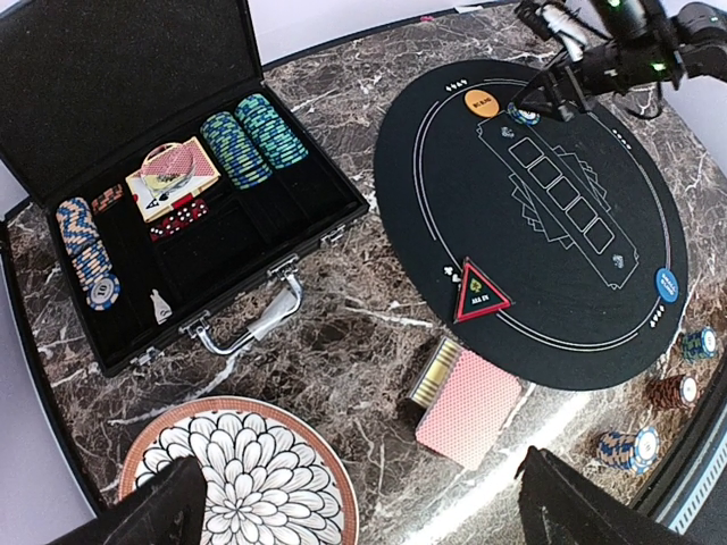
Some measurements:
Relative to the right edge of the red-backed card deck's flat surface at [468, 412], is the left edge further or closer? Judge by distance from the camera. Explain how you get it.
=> Normal (right, down, forward): x=0.12, y=-0.31, z=-0.94
Result: closer
